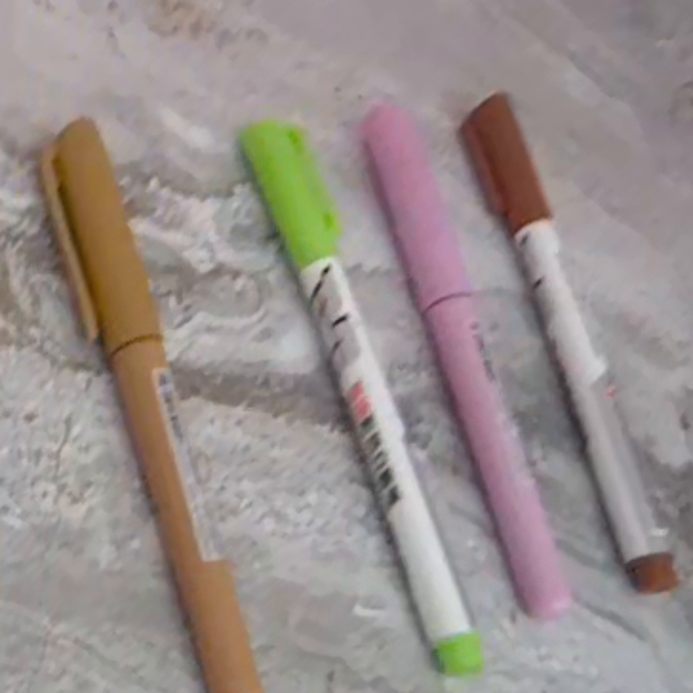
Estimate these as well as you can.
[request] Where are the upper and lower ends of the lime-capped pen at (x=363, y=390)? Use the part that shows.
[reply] (x=267, y=118) and (x=463, y=676)
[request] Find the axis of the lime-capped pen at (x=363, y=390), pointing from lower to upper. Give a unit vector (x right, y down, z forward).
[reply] [-0.32, -0.89, 0.32]
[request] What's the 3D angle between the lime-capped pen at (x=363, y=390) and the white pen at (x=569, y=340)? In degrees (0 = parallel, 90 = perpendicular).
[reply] 7°
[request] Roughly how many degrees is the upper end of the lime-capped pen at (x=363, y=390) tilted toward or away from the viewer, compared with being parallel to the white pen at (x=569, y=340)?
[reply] 6° toward the viewer
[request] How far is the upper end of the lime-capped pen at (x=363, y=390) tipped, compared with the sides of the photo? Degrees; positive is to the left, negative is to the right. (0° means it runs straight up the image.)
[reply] 19
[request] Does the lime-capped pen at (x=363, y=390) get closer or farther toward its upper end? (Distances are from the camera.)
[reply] farther
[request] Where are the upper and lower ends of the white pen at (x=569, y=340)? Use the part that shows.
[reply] (x=484, y=98) and (x=658, y=592)
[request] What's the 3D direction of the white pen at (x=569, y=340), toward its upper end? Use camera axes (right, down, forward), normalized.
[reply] [-0.25, -0.88, 0.41]
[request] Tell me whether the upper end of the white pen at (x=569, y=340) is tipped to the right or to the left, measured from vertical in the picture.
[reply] to the left
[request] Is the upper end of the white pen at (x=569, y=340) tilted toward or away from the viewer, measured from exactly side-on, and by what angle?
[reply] 22° away from the viewer
